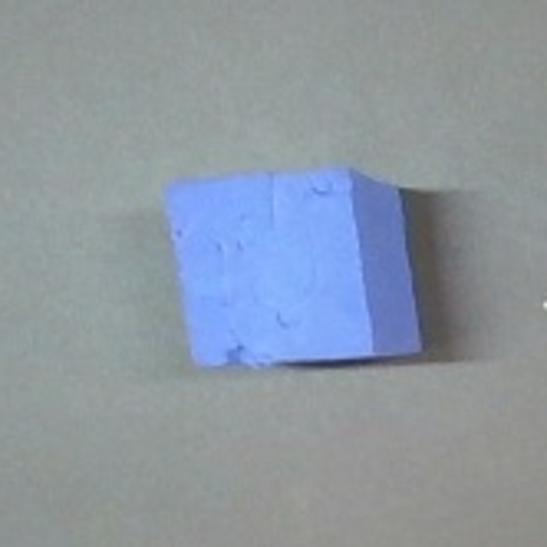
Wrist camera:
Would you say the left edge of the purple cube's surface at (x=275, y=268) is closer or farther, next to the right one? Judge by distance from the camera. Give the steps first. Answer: Normal (right, down, forward): [-0.34, 0.02, -0.94]
Result: farther
